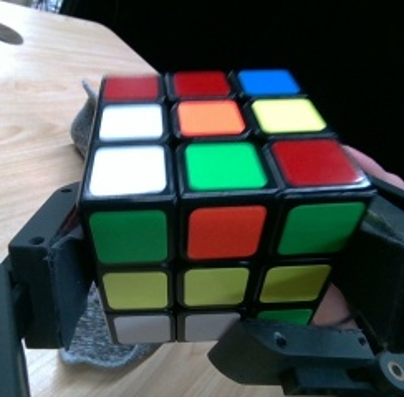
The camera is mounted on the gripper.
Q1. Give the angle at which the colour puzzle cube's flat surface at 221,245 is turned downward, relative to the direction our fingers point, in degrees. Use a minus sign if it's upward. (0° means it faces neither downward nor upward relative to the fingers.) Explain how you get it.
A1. Normal (right, down, forward): x=0.08, y=0.60, z=-0.80
Fingers: x=-0.08, y=-0.30, z=0.95
Result: 19

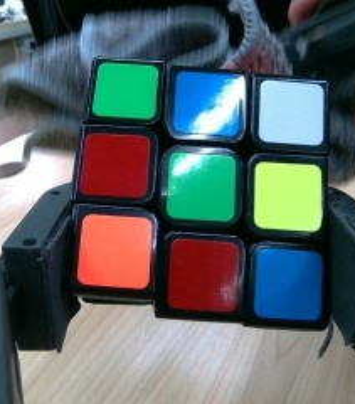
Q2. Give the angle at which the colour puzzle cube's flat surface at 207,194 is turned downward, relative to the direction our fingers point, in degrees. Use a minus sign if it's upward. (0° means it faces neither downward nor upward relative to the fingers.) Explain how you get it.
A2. Normal (right, down, forward): x=0.05, y=-0.17, z=-0.98
Fingers: x=-0.06, y=-0.30, z=0.95
Result: -27

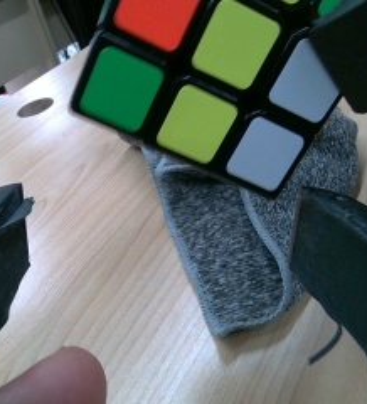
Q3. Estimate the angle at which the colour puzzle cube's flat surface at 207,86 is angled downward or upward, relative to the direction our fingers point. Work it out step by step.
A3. Normal (right, down, forward): x=0.02, y=0.41, z=-0.91
Fingers: x=-0.16, y=-0.30, z=0.94
Result: 7° down

